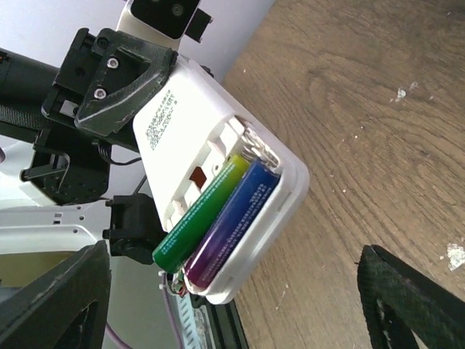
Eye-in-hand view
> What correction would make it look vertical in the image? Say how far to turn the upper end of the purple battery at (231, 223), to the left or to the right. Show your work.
Ends: upper (269, 168); lower (191, 284)
Result: Turn it to the left by 34 degrees
